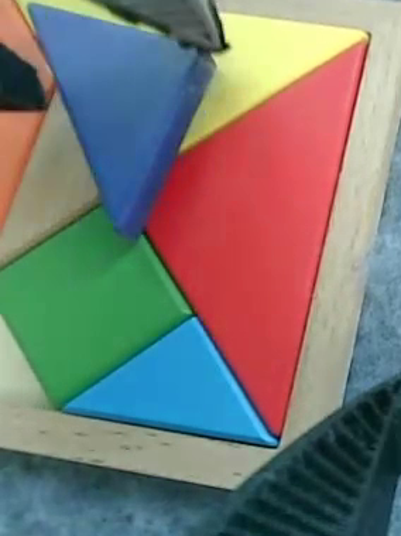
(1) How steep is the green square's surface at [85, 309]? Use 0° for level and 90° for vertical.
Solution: 0 degrees.
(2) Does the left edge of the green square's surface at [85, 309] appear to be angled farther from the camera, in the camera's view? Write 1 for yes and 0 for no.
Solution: 1
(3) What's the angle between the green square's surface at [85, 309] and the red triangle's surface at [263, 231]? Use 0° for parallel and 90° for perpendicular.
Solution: 1 degree.
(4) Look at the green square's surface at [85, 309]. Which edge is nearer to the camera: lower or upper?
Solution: Lower.
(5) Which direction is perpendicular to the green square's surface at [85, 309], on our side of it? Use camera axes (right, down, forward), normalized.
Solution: x=-0.40, y=-0.24, z=-0.88
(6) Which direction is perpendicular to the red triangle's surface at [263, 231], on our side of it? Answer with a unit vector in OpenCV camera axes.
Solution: x=-0.38, y=-0.24, z=-0.89
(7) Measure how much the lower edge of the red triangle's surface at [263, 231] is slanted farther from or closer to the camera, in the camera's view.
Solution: 18 degrees closer.
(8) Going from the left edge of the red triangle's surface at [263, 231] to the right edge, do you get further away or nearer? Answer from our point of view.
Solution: Nearer.
